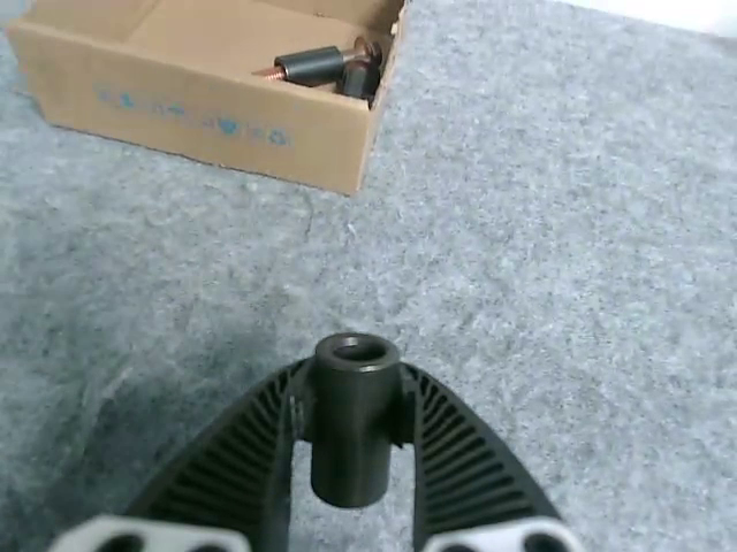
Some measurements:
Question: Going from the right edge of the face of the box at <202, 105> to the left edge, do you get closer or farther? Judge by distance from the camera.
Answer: farther

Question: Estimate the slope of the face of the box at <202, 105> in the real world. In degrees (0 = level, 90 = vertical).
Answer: 90 degrees

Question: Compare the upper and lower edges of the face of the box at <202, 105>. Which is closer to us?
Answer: upper

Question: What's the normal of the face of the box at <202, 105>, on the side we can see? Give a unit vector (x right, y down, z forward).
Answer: (-0.18, 0.79, -0.58)

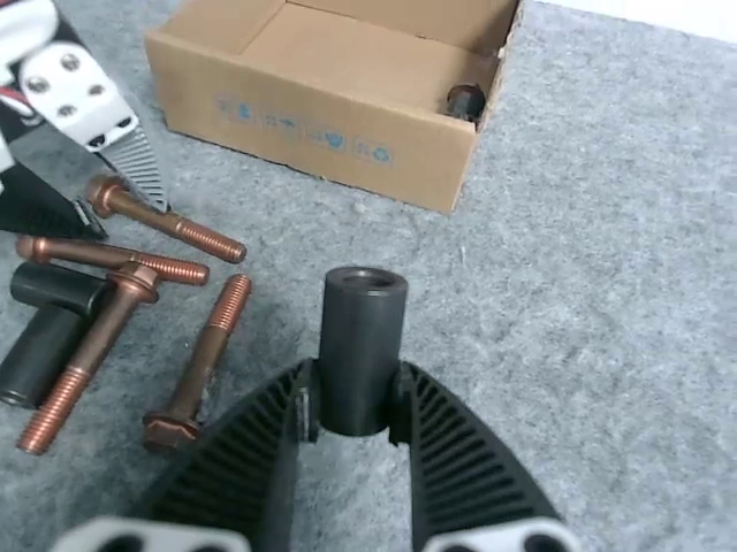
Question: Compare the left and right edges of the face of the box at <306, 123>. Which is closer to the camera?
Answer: right

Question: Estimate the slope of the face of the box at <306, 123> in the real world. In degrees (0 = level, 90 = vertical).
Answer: 90 degrees

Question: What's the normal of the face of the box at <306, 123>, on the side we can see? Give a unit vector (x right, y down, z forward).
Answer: (-0.32, 0.76, -0.56)

